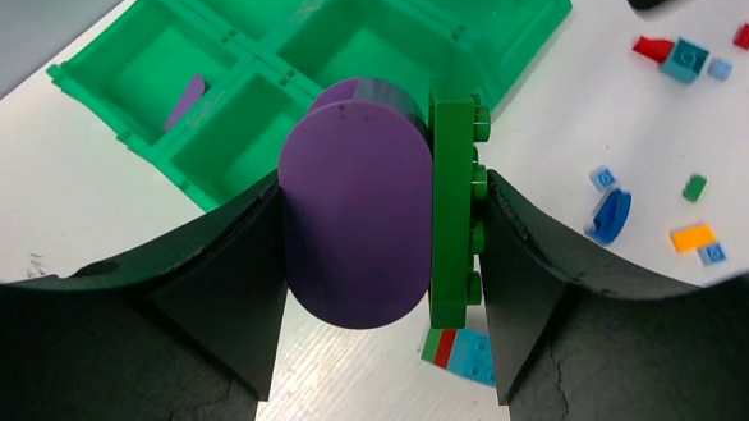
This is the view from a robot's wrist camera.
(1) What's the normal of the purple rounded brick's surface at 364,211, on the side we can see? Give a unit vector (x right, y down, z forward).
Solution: [-0.06, 0.41, -0.91]
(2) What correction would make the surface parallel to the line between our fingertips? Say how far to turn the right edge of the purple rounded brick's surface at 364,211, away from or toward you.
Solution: Turn it 1 degree toward me.
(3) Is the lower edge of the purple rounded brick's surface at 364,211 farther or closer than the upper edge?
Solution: Farther.
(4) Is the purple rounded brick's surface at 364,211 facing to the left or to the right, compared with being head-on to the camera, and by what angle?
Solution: 5 degrees to the left.
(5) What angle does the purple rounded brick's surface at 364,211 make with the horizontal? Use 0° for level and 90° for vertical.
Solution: 37 degrees.
